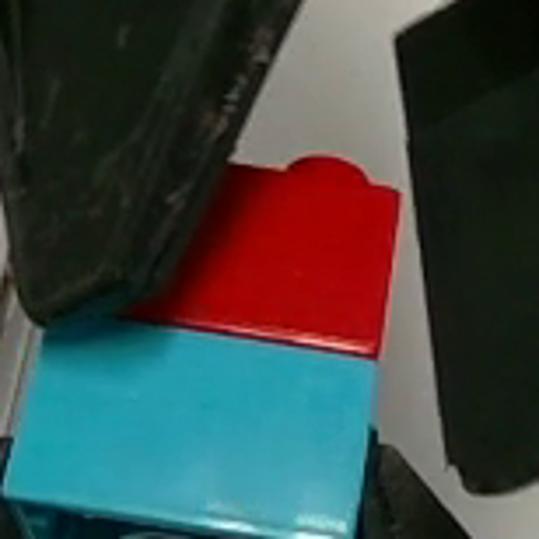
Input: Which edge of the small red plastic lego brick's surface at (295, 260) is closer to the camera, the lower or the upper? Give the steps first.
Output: Normal (right, down, forward): [0.09, -0.47, -0.88]
Result: Lower
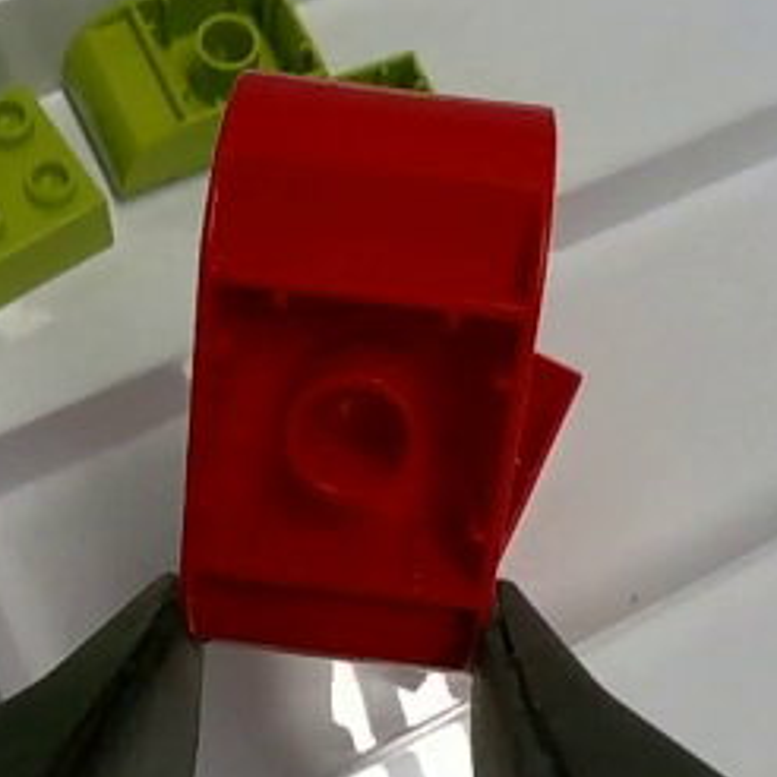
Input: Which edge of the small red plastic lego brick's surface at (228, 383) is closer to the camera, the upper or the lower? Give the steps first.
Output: Normal (right, down, forward): [-0.09, 0.27, -0.96]
Result: Upper
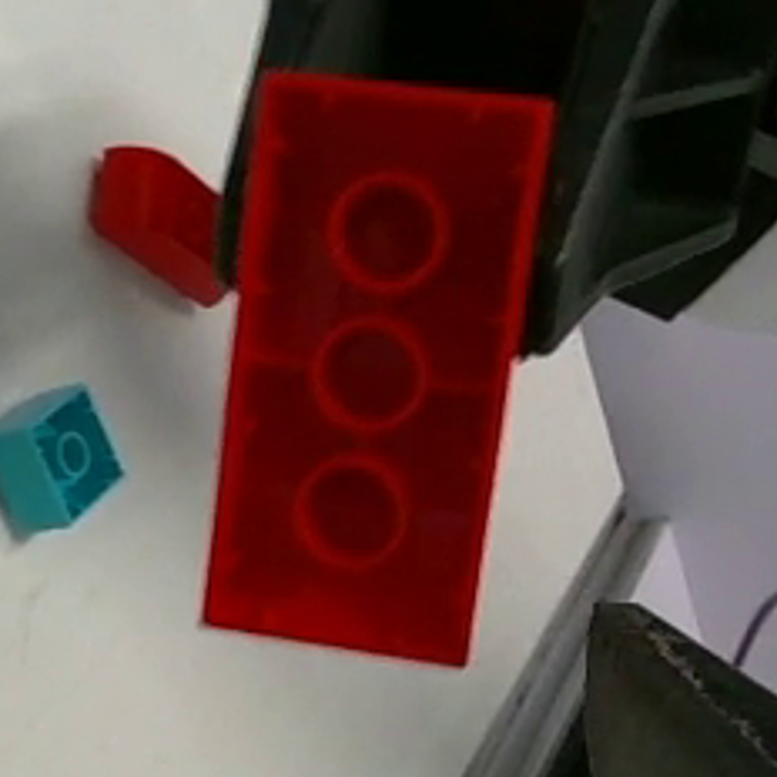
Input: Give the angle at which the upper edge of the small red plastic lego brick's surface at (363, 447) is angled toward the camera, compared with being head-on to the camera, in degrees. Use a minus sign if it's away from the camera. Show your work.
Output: Normal (right, down, forward): [-0.10, 0.09, -0.99]
Result: 8
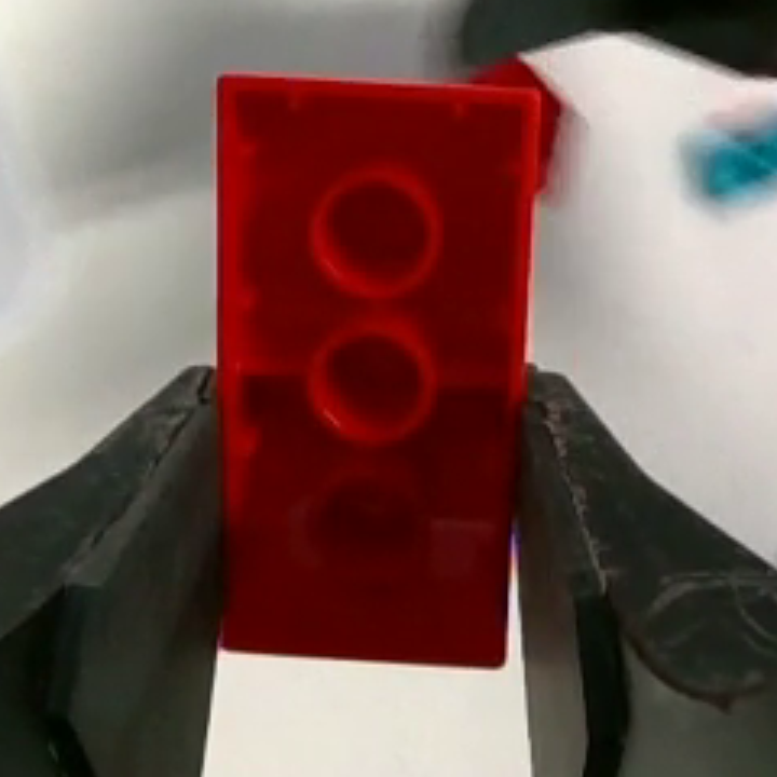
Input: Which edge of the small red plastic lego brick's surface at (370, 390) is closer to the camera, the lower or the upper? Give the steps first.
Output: Normal (right, down, forward): [0.01, 0.19, -0.98]
Result: Upper
